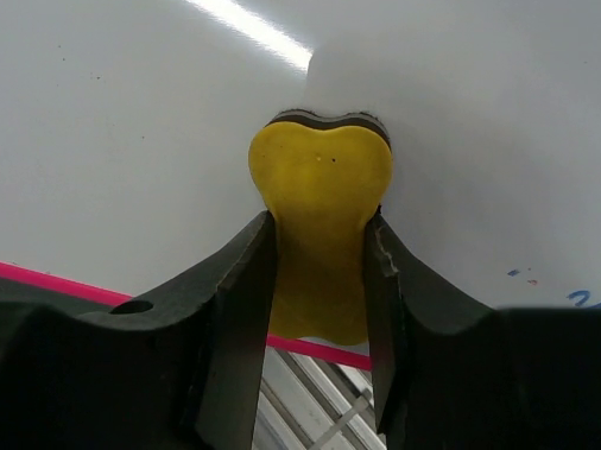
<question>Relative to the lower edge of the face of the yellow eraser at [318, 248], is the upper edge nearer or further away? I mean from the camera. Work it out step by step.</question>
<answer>Normal (right, down, forward): x=-0.12, y=0.52, z=-0.84
Result: nearer</answer>
